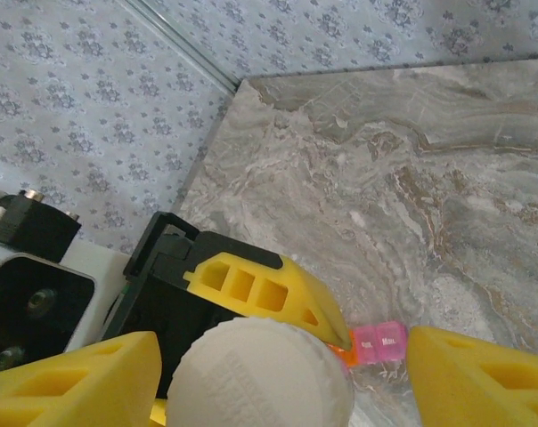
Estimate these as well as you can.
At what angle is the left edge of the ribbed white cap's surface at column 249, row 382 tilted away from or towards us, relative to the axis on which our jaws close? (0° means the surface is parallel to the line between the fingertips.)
12° away
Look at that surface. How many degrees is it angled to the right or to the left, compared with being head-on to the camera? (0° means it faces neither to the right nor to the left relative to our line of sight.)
17° left
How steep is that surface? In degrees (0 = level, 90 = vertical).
25°
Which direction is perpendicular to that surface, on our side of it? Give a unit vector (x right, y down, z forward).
[-0.24, -0.36, -0.90]
